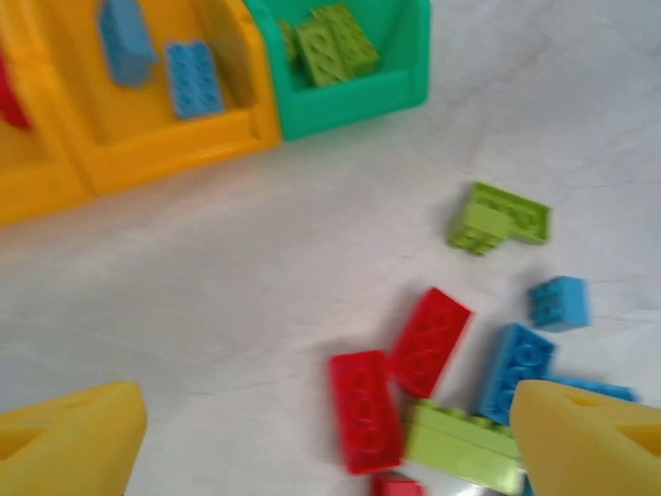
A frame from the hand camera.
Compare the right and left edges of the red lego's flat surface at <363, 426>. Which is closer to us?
Left
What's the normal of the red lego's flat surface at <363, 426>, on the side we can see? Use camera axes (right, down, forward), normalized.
[0.22, -0.37, -0.90]
